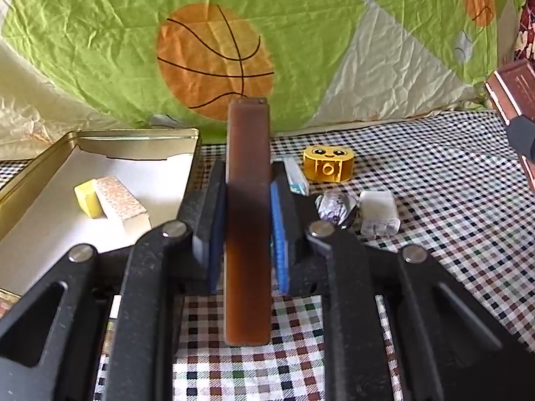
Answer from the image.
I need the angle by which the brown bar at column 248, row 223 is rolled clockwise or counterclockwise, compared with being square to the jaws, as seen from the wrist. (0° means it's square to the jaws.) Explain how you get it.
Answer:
Ends: upper column 251, row 97; lower column 244, row 346
Axis, lower to upper (right, down, forward): (0.01, -1.00, 0.09)
Fingers: (-0.07, -0.58, 0.81)
Result: Clockwise by 2°.
